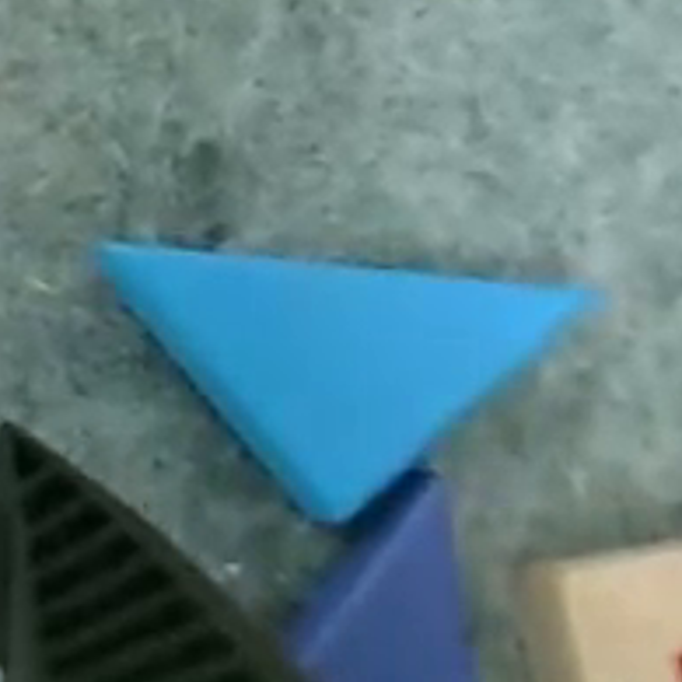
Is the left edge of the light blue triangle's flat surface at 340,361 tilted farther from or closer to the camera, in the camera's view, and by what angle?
closer to the camera by 20°

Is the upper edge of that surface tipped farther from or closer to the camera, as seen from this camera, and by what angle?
farther from the camera by 7°

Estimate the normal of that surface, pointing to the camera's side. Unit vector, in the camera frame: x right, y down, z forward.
x=0.34, y=-0.12, z=-0.93

